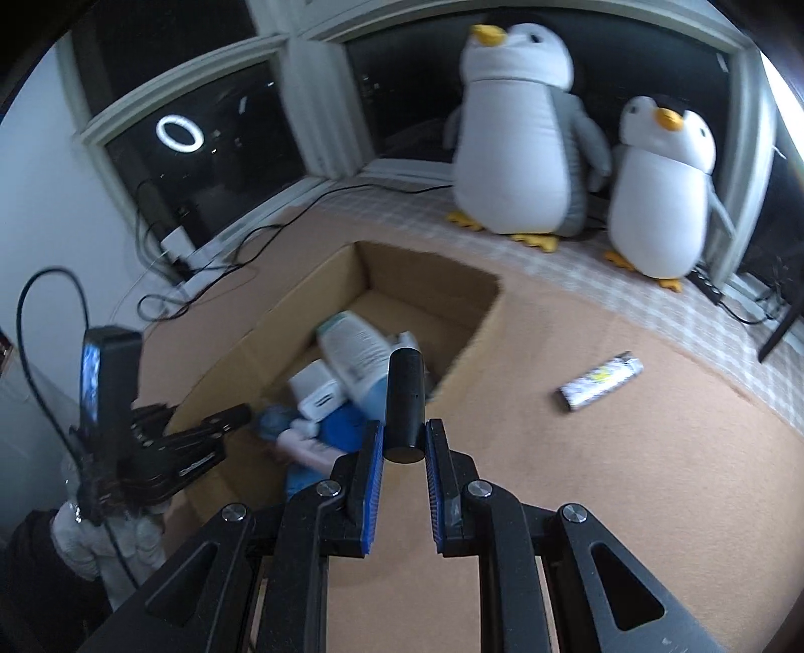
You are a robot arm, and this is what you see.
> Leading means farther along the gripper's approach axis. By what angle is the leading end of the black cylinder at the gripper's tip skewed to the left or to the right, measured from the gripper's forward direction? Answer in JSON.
{"direction": "right", "degrees": 4}
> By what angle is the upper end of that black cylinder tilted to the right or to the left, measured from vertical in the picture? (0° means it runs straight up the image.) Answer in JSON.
{"direction": "right", "degrees": 4}
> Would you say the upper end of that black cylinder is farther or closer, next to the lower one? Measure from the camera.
farther
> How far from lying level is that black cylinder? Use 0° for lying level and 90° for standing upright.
10°
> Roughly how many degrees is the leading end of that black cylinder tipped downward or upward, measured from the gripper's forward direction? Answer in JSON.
{"direction": "up", "degrees": 27}
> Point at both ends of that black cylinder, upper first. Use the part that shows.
[409, 348] and [401, 463]
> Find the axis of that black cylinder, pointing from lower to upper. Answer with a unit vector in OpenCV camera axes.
x=0.06, y=-0.62, z=0.79
